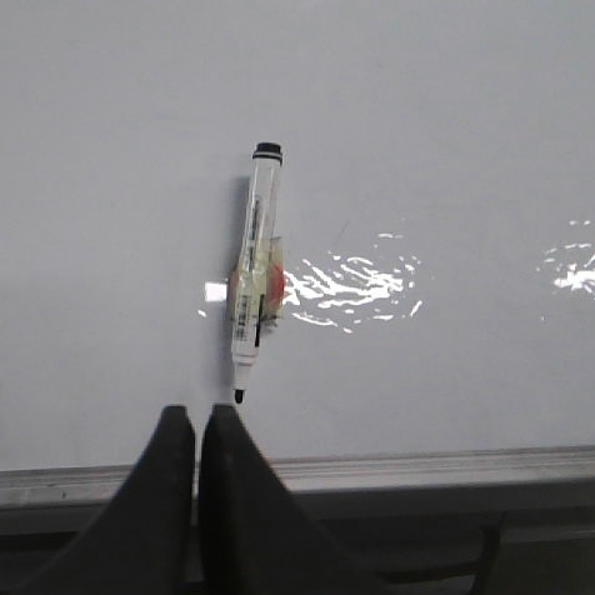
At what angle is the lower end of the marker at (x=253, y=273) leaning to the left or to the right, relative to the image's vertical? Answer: 6° to the left.
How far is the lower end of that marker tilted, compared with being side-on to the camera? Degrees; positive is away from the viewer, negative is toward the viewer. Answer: -2
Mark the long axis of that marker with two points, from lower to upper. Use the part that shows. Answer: (x=239, y=403) and (x=268, y=142)
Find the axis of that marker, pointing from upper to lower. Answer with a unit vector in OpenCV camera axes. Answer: (-0.11, 0.99, 0.00)
